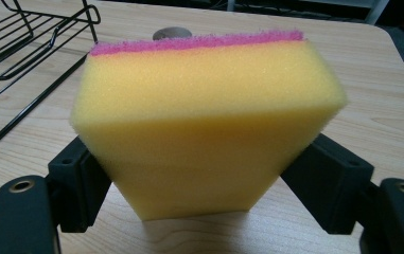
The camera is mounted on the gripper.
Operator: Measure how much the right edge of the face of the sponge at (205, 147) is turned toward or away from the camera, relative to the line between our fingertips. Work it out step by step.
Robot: Normal (right, down, forward): [0.12, 0.82, -0.56]
Line between the fingertips: [0.99, 0.01, 0.11]
Result: 4° away
